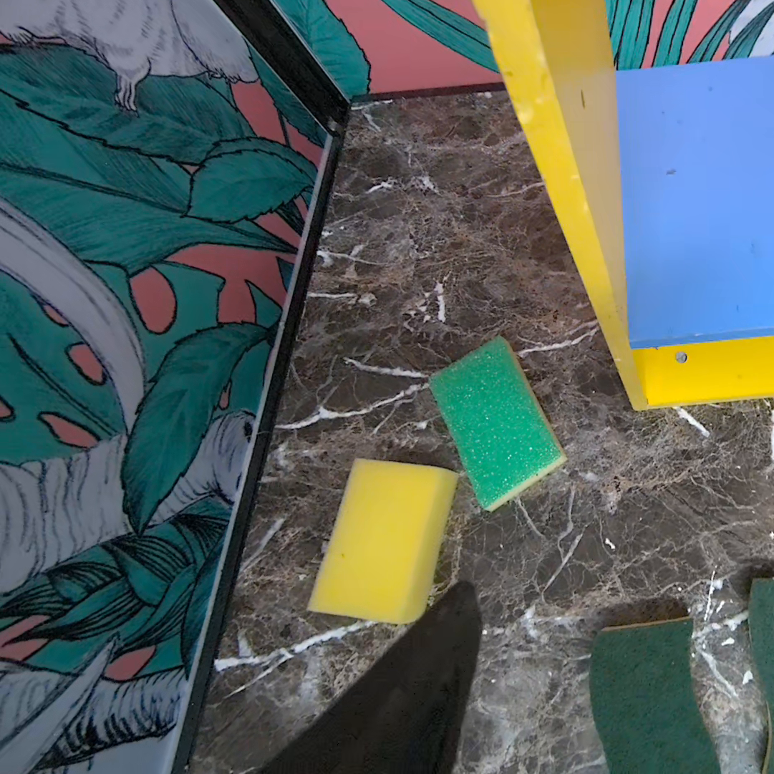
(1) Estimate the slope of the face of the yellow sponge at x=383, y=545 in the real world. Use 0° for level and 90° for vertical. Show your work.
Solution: Normal (right, down, forward): [-0.50, -0.31, -0.81]
Up: [-0.51, -0.31, -0.80]
Result: 1°.
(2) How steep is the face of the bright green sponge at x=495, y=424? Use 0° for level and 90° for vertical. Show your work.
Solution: Normal (right, down, forward): [-0.49, -0.30, -0.82]
Up: [-0.51, -0.31, -0.80]
Result: 1°.
